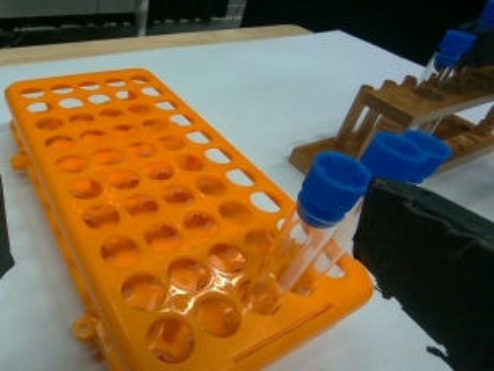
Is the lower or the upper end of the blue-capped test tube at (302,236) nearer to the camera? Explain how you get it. Ends: upper (351,158); lower (254,312)
Axis, lower to upper (right, down, forward): (0.24, -0.68, -0.70)
Result: upper
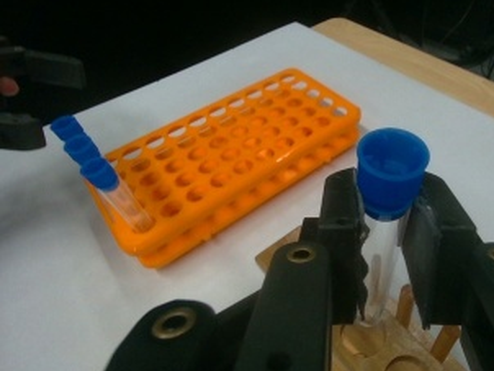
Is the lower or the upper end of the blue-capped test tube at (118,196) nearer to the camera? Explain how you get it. Ends: upper (89,160); lower (146,231)
Axis, lower to upper (right, down, forward): (-0.18, -0.60, -0.78)
Result: upper
